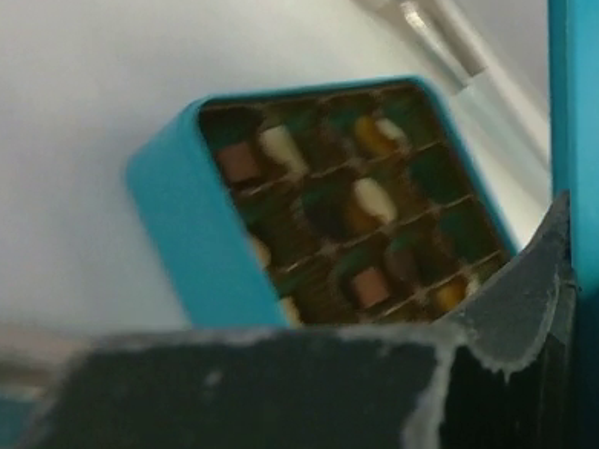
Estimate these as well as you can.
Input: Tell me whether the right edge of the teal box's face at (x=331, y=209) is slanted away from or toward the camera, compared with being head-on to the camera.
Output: away
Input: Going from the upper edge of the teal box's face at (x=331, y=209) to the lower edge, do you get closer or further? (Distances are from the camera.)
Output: closer
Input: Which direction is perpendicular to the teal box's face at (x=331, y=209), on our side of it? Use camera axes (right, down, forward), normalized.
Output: x=0.50, y=-0.34, z=-0.80
